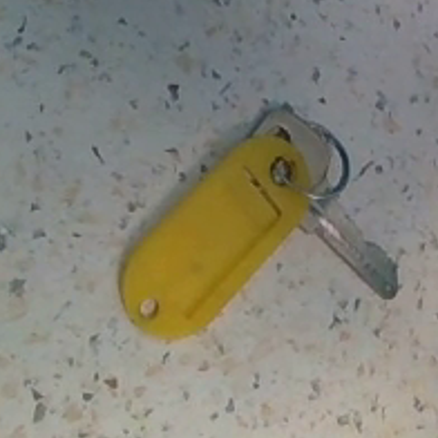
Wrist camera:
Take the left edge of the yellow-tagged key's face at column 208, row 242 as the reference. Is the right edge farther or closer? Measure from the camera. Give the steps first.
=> Normal (right, down, forward): (0.45, 0.02, -0.89)
Result: farther
